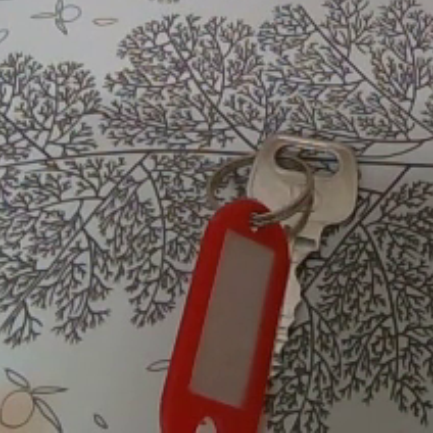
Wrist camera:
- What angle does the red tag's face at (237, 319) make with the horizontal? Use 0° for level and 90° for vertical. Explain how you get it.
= Normal (right, down, forward): (0.47, -0.18, -0.87)
Up: (-0.17, -0.39, -0.90)
Result: 39 deg.
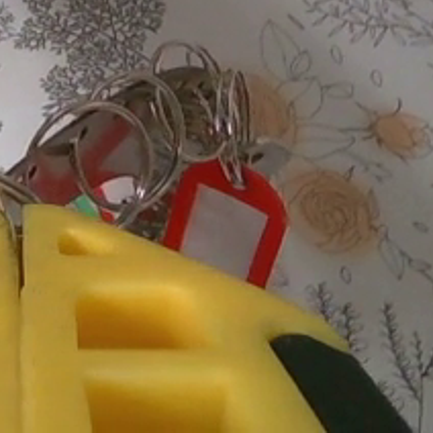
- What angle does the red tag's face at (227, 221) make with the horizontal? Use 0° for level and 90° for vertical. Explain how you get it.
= Normal (right, down, forward): (0.13, 0.13, -0.98)
Up: (0.10, -0.32, -0.94)
Result: 26 deg.
